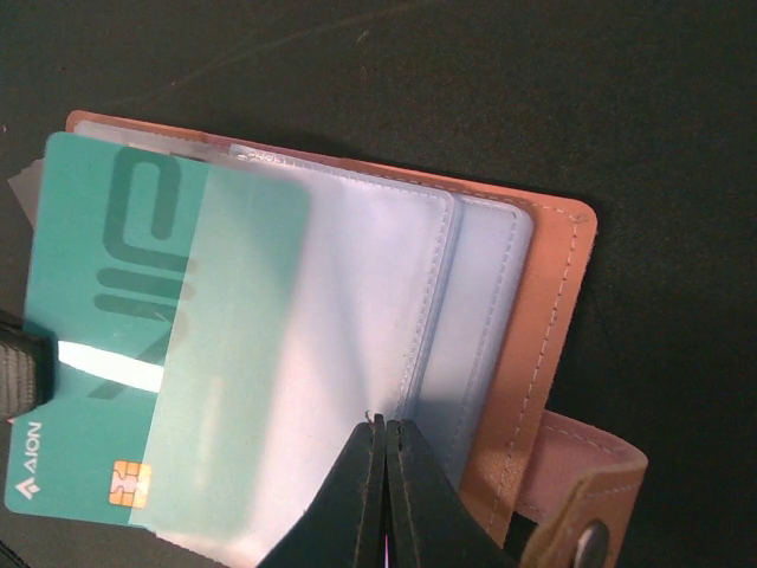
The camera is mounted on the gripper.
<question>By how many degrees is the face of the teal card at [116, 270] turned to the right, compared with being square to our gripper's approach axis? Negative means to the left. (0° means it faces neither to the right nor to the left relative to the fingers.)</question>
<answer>13</answer>
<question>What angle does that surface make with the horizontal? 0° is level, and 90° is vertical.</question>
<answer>37°</answer>
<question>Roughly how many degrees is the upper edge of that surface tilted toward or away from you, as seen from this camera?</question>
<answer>toward me by 9°</answer>
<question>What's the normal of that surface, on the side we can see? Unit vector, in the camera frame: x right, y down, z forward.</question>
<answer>[0.21, 0.18, -0.96]</answer>
